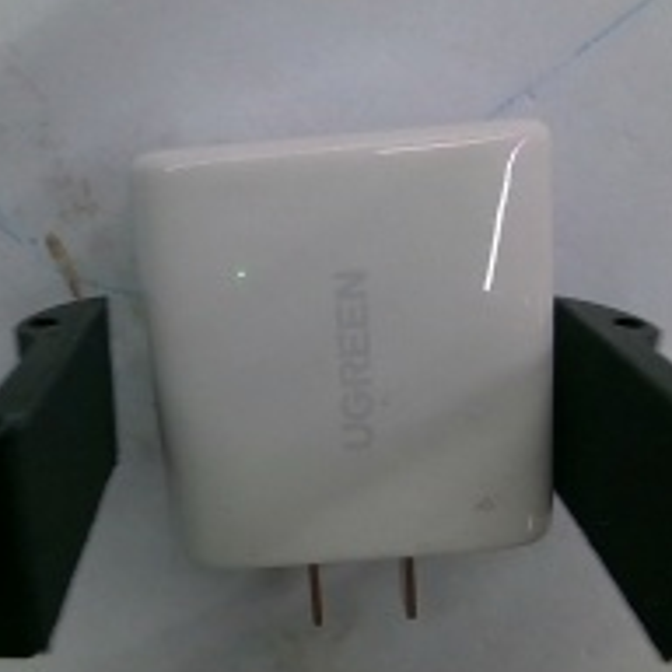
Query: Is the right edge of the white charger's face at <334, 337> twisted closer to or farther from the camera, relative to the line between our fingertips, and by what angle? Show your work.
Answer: Normal (right, down, forward): (0.08, 0.20, -0.98)
Line between the fingertips: (0.99, 0.00, 0.10)
Result: Closer by 1°
